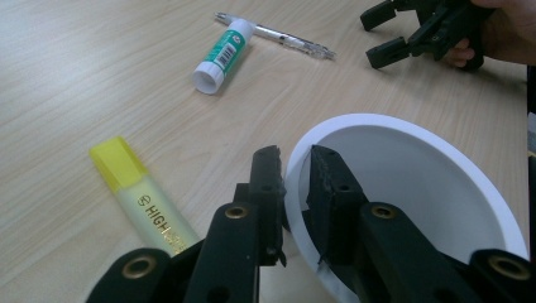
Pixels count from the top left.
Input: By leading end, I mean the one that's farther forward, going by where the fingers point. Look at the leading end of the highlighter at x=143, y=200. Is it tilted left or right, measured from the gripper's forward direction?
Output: Left
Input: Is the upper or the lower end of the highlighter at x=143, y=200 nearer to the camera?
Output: Lower
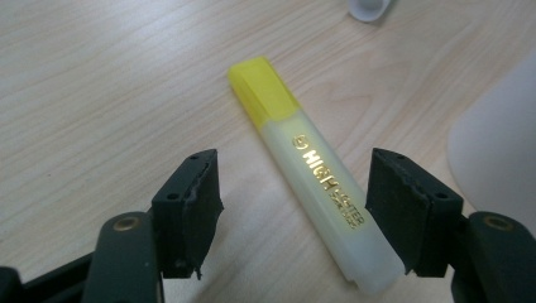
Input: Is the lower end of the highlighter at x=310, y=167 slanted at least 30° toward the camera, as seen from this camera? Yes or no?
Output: No
